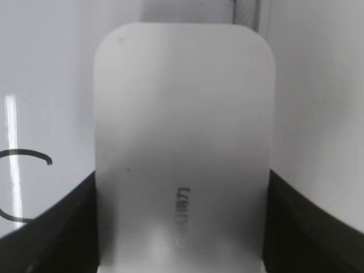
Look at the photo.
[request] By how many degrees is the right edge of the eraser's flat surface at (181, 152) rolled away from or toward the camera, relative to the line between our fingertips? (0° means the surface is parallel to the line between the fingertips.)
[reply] 0 degrees
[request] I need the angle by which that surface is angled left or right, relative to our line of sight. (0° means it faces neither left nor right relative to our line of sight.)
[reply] 1 degree right
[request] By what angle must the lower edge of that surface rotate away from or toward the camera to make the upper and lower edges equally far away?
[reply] turn it 12 degrees toward the camera
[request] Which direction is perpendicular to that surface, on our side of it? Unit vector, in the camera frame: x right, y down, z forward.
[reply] (0.02, 0.15, -0.99)
